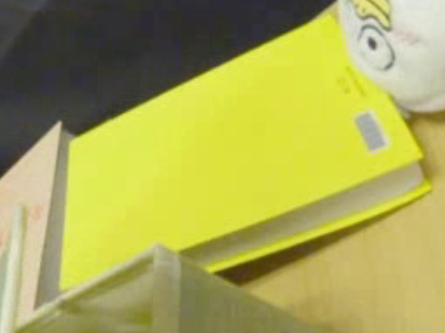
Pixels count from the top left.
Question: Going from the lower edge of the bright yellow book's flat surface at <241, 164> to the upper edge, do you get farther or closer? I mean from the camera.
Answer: farther

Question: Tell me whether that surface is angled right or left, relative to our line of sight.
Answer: left

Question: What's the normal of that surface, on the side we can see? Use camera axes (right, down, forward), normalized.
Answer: (-0.46, -0.53, -0.72)

